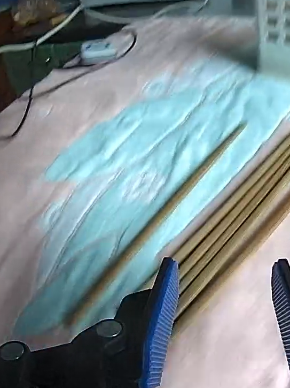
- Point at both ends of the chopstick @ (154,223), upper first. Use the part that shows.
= (244,124) and (68,323)
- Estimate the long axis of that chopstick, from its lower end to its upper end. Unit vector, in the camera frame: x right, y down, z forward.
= (0.64, -0.66, 0.38)
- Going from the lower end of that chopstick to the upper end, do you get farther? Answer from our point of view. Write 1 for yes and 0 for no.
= 1
